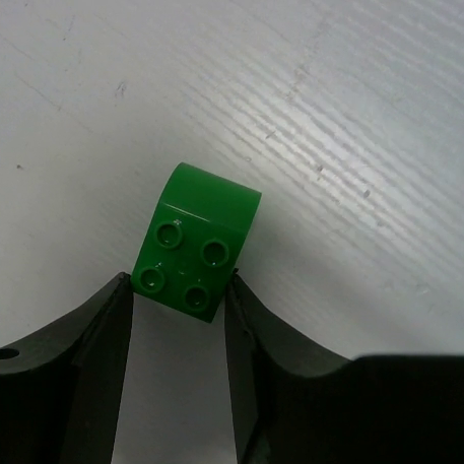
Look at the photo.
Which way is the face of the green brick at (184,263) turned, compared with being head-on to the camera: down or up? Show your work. Normal (right, down, forward): [-0.03, 0.15, -0.99]
Result: Down
